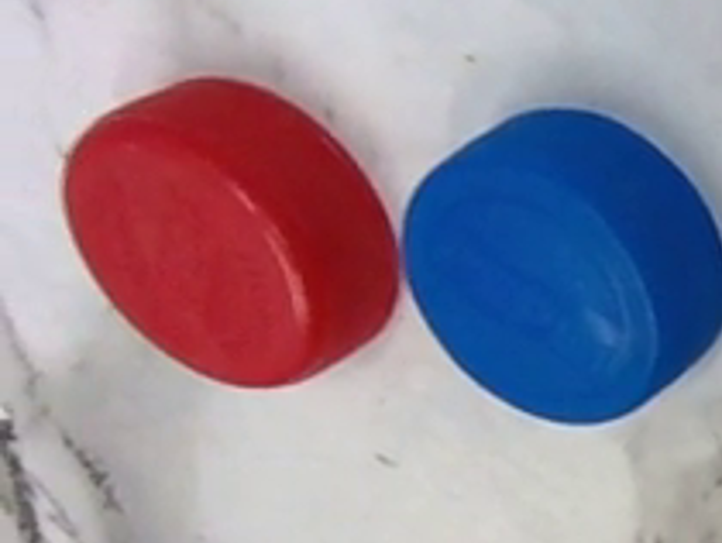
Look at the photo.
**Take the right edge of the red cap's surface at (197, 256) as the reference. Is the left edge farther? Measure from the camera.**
Yes.

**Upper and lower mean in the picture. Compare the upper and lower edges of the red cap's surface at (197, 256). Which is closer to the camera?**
Upper.

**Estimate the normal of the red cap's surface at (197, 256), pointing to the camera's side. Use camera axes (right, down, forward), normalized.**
x=-0.58, y=0.42, z=-0.69

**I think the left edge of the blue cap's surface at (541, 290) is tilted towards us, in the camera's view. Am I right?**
No.

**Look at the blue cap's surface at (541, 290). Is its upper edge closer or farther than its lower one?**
Closer.

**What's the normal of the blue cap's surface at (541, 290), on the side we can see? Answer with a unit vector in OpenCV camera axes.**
x=-0.59, y=0.41, z=-0.70

